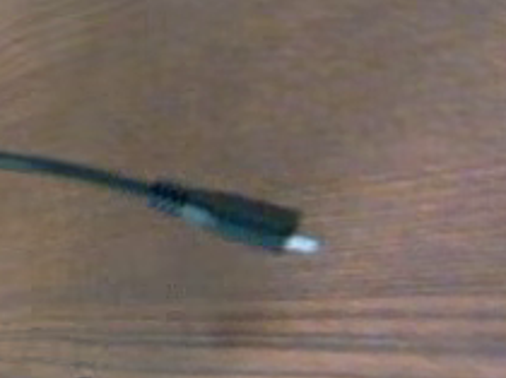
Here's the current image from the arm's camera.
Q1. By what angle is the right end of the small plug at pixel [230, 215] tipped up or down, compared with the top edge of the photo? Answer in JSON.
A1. {"direction": "down", "degrees": 16}

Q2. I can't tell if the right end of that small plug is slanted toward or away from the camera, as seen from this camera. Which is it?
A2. toward

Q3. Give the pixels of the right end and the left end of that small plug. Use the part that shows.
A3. [320, 242] and [148, 191]

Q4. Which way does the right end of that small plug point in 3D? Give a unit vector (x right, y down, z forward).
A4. x=0.84, y=0.23, z=-0.49

